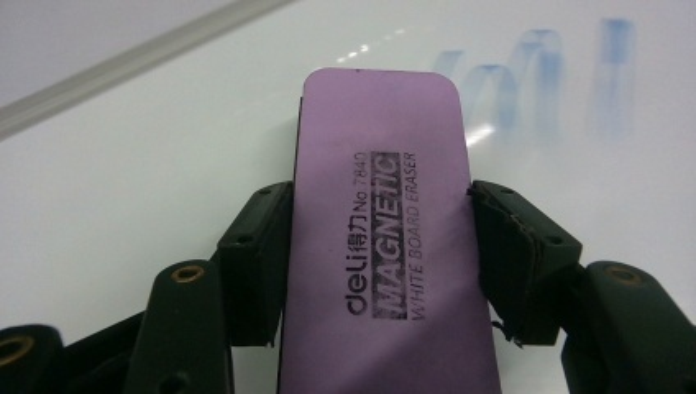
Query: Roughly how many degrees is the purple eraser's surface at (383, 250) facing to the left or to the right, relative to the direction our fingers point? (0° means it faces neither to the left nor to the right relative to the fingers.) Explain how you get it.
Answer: Normal (right, down, forward): x=0.04, y=-0.41, z=-0.91
Fingers: x=0.00, y=-0.30, z=0.95
Result: 3° right
